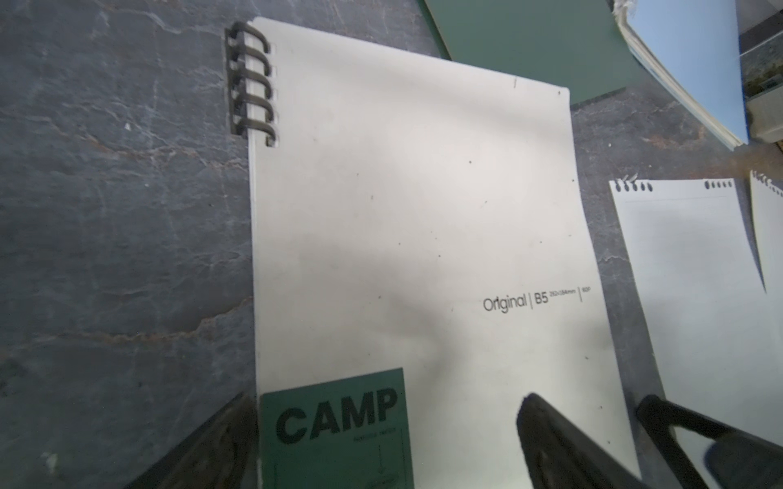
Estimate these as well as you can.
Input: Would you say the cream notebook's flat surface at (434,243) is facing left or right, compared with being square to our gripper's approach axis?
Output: Right.
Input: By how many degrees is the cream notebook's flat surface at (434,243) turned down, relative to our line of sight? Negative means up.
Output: -13
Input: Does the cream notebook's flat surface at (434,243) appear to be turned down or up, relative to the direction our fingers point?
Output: Up.
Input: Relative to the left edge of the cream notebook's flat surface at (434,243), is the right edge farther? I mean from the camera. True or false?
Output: True.
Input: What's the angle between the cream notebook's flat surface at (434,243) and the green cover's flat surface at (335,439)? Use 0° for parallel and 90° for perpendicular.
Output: 4 deg.
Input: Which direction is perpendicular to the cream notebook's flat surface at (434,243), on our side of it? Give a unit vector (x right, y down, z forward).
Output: (0.35, -0.20, -0.92)
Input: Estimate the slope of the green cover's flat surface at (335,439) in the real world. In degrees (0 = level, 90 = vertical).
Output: 5 deg.
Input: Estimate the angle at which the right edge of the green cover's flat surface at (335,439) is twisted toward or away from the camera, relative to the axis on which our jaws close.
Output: 17 deg away.
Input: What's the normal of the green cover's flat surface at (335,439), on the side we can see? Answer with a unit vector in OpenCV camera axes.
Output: (0.29, -0.25, -0.92)
